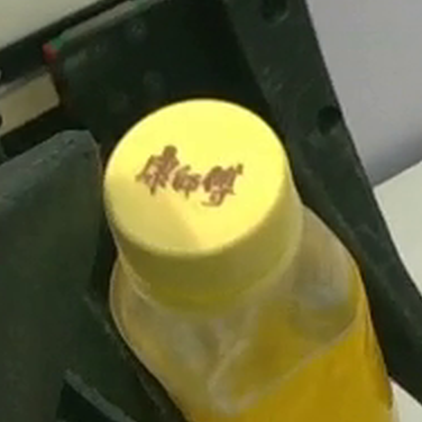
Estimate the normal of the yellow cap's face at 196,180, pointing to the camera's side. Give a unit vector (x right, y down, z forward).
x=-0.14, y=-0.45, z=-0.88
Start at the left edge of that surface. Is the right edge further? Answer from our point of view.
no
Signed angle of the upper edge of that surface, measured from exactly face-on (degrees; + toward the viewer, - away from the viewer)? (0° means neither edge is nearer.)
-29
